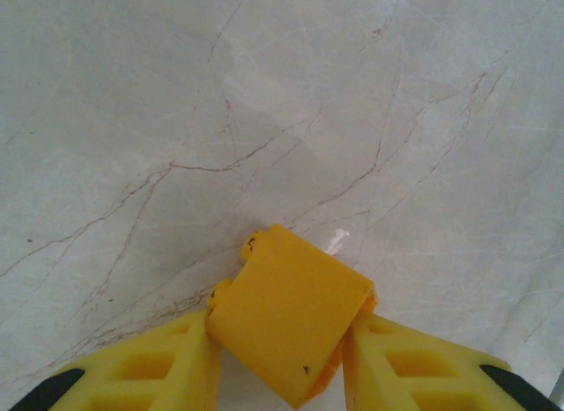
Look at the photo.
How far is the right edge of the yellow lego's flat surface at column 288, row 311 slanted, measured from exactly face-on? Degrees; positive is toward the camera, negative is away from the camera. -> 4
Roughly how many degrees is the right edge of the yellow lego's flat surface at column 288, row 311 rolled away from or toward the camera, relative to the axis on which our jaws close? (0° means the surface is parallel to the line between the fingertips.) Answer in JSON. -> {"direction": "toward", "degrees": 6}
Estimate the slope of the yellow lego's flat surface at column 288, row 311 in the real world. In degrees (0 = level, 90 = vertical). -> 29 degrees
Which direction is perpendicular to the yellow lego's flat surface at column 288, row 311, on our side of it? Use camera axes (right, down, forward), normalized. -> (-0.09, -0.34, -0.94)
